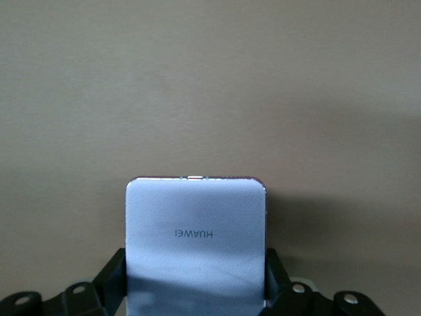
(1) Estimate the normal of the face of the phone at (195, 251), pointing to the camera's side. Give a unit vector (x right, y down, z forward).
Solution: x=-0.05, y=-0.05, z=-1.00
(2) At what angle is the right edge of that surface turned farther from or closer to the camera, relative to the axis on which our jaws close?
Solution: closer by 2°
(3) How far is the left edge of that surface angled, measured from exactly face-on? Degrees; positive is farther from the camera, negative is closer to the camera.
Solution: 6
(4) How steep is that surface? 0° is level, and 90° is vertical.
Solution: 5°
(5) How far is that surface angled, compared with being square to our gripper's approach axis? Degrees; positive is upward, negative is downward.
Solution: 7
